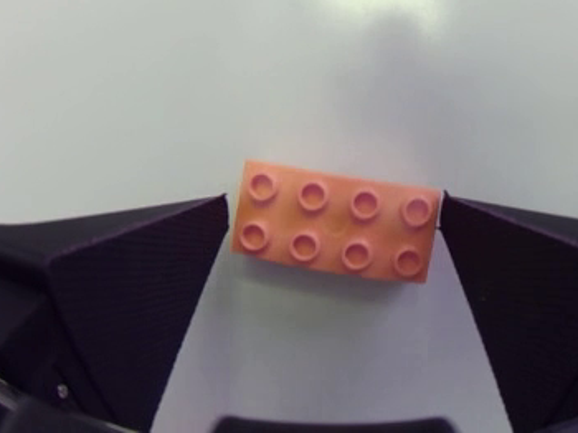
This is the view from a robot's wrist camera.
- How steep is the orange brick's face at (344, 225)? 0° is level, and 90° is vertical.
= 6°.
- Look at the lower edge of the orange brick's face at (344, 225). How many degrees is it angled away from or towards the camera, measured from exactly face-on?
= Away by 9°.
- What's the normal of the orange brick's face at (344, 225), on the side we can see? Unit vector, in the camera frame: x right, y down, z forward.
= (-0.21, 0.13, -0.97)
